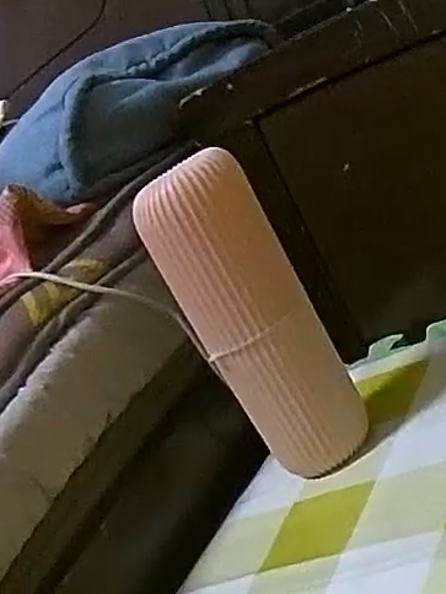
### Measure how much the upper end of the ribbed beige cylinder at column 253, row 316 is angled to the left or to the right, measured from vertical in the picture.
30 degrees left.

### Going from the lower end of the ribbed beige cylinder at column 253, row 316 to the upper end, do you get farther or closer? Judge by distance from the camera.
Closer.

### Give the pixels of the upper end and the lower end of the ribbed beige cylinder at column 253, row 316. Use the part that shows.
column 170, row 168 and column 342, row 463

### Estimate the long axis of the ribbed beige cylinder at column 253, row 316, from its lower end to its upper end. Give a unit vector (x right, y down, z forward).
(-0.52, -0.82, -0.25)

